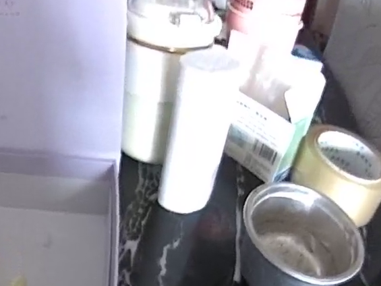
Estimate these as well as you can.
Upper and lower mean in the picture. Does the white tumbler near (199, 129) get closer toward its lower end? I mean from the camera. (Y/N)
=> N
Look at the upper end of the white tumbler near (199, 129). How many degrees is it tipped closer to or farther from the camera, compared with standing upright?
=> Farther from the camera by 1°.
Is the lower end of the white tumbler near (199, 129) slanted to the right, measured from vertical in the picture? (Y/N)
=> N
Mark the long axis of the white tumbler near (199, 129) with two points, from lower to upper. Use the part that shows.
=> (180, 213) and (214, 45)
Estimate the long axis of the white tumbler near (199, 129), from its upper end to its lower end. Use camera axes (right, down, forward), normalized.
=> (-0.18, 0.83, 0.53)
